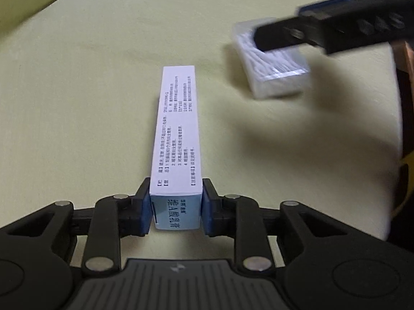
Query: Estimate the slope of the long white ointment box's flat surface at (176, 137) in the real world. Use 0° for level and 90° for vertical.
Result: 8°
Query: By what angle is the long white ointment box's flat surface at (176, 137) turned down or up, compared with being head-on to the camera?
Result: 44° up
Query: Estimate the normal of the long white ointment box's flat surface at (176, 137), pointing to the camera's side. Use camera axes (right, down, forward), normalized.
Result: x=0.00, y=-0.65, z=-0.76
